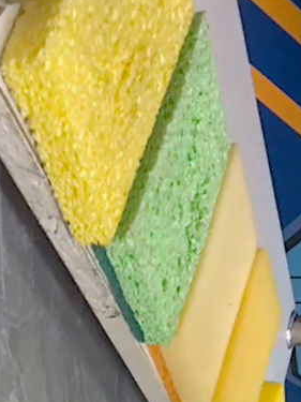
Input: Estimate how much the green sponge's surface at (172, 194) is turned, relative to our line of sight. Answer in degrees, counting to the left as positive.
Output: -69
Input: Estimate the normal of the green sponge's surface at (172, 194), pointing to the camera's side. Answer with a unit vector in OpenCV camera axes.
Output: (0.92, 0.01, -0.39)
